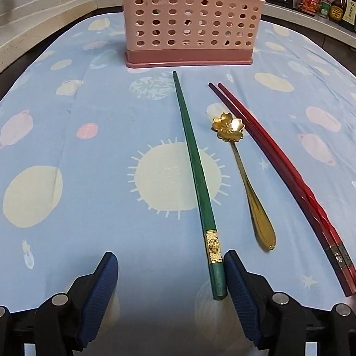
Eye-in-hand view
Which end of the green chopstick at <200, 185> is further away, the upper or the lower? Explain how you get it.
Ends: lower <221, 299>; upper <173, 71>
Axis, upper to lower (right, down, forward): x=0.11, y=0.79, z=-0.61
Result: The upper end
